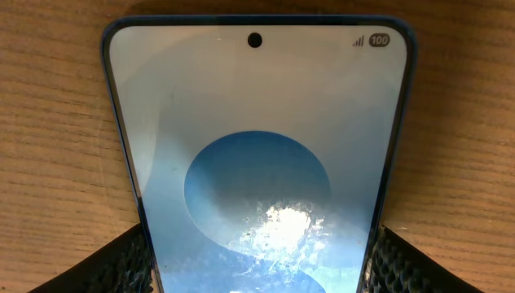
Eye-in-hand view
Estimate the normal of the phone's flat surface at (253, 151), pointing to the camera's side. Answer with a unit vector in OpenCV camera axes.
x=-0.05, y=0.36, z=-0.93
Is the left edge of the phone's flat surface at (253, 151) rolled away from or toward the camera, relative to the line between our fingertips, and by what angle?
2° away
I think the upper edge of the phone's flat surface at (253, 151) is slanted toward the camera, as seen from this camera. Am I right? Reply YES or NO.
YES
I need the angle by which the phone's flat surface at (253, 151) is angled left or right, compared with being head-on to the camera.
4° left
